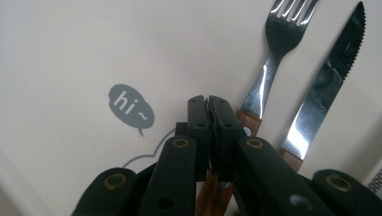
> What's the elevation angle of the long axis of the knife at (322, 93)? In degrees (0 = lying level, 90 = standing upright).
2 deg
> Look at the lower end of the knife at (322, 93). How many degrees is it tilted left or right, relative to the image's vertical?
27 deg left
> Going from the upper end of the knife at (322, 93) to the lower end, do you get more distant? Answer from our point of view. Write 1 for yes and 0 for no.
0
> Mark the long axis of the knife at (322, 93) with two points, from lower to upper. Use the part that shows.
(285, 165) and (369, 2)
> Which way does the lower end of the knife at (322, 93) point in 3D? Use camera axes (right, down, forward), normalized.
[-0.53, 0.83, -0.17]
